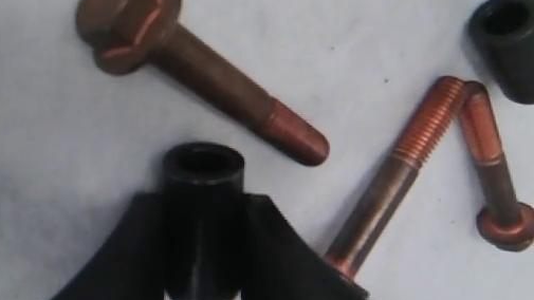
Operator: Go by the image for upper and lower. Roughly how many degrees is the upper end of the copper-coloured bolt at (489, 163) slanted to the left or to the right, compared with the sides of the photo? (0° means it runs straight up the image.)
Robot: 13 deg to the left
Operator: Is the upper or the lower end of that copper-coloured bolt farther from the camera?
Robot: the lower end
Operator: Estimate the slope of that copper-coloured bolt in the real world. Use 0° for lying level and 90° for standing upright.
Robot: 1 deg
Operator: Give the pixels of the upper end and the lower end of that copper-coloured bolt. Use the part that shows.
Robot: (470, 82) and (510, 251)
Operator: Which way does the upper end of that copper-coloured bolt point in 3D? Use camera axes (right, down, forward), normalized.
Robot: x=-0.37, y=-0.67, z=-0.64
